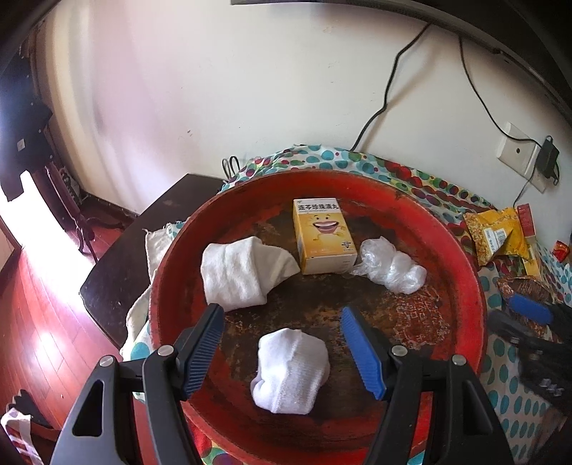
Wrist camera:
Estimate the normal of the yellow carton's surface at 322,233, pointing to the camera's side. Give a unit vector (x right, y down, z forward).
x=0.01, y=-0.68, z=-0.73
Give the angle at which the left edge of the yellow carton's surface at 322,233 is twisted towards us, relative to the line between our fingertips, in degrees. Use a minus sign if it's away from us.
-1
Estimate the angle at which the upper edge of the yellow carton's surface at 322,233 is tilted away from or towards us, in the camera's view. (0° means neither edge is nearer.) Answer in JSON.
{"direction": "away", "degrees": 43}
